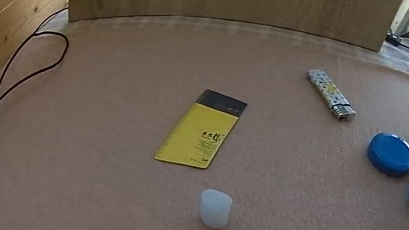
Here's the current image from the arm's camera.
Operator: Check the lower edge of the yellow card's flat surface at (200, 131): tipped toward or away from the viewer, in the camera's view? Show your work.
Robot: Normal (right, down, forward): [-0.02, -0.74, -0.67]
Result: toward
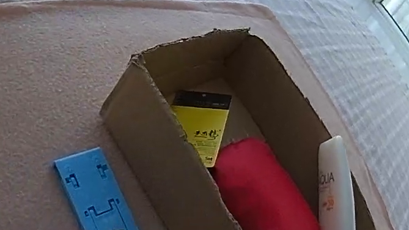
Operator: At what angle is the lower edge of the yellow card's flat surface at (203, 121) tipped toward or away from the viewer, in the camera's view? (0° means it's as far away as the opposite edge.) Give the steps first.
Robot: Normal (right, down, forward): [-0.04, -0.83, -0.56]
Result: toward by 55°
